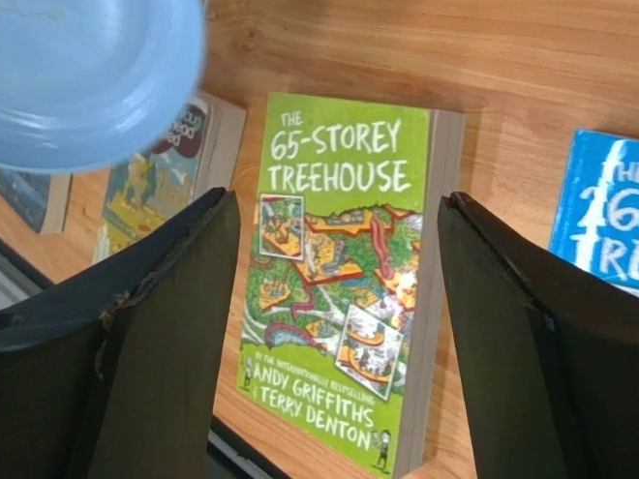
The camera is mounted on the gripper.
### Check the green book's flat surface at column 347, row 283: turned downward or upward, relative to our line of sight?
downward

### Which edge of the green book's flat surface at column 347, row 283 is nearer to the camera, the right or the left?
the right edge

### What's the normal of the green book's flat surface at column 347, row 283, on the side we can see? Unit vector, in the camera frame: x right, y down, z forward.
x=-0.69, y=0.09, z=-0.72

